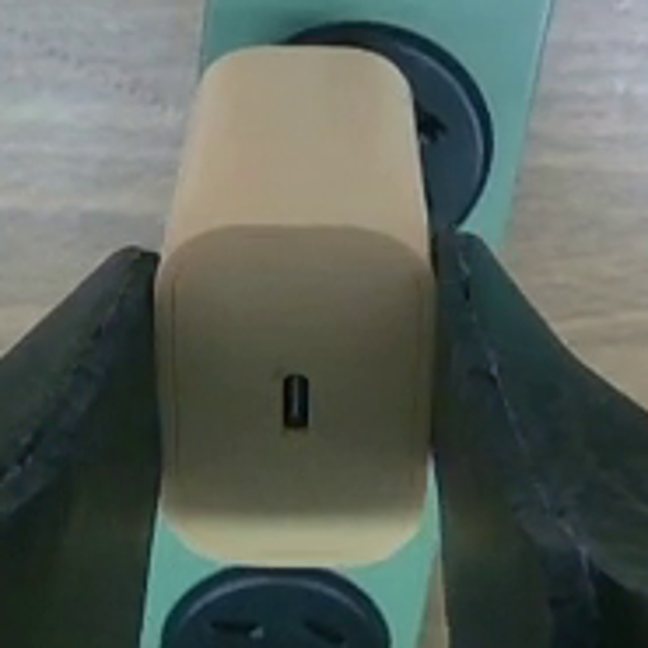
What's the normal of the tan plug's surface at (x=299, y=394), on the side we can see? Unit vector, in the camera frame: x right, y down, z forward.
x=-0.02, y=0.49, z=-0.87
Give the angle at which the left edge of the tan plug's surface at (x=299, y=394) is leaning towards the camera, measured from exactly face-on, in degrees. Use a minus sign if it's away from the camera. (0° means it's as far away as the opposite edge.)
-3
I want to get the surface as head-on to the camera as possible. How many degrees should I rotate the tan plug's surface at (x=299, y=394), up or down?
turn it up by 32 deg
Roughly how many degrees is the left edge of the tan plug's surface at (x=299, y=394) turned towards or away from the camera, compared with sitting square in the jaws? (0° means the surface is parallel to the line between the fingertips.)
0 deg
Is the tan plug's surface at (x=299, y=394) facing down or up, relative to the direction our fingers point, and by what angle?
up by 30 deg
